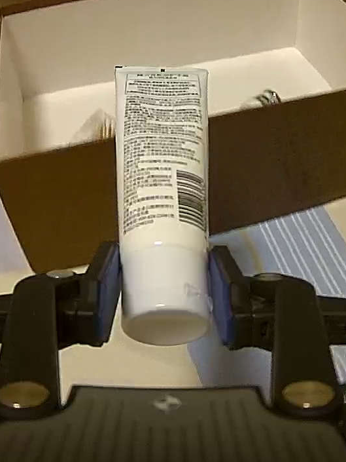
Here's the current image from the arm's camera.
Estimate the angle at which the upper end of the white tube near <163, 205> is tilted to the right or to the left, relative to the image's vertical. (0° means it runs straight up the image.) To the left by 2°
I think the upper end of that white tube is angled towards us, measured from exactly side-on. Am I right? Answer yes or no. No
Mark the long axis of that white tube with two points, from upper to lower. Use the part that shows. <159, 65> and <168, 344>
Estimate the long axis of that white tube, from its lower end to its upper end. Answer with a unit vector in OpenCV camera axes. [-0.04, -0.81, 0.58]
